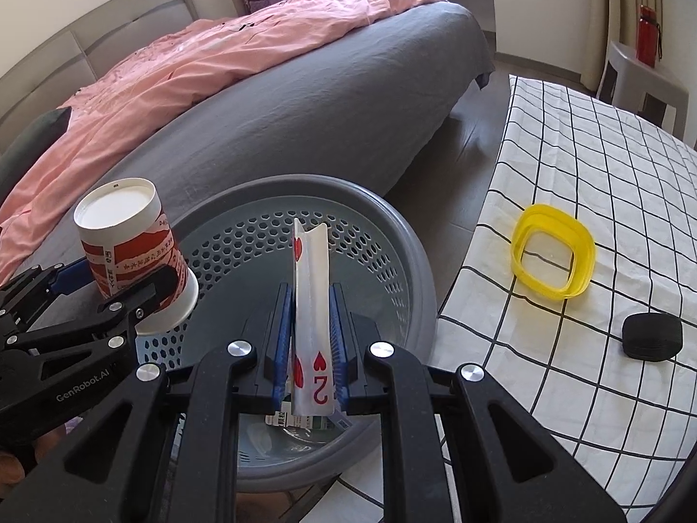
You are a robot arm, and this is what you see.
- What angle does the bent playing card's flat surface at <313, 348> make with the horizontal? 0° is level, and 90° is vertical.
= 21 deg
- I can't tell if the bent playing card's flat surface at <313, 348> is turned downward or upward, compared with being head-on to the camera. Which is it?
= Up
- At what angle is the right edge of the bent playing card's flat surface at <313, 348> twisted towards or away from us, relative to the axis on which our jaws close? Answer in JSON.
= {"direction": "away", "degrees": 9}
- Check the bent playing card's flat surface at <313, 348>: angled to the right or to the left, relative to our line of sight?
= Right
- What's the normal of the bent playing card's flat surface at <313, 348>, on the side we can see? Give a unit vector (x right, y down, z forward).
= x=0.25, y=-0.56, z=-0.79
